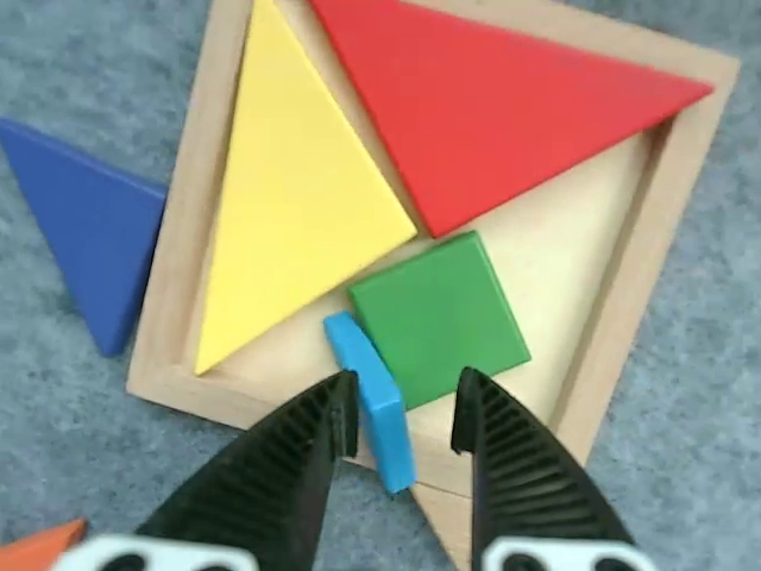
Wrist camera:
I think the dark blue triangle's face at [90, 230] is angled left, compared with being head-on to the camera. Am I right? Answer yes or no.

yes

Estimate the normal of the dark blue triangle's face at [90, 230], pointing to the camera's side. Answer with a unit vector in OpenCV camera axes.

(-0.07, 0.17, -0.98)

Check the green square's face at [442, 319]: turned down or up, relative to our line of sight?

down

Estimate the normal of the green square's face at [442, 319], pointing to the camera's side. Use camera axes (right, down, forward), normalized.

(-0.08, 0.15, -0.98)

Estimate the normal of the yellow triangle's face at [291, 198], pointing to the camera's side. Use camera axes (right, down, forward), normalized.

(-0.11, 0.14, -0.98)

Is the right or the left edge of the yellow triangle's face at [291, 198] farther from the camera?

the left edge

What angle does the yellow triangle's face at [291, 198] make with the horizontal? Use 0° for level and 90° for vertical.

2 deg

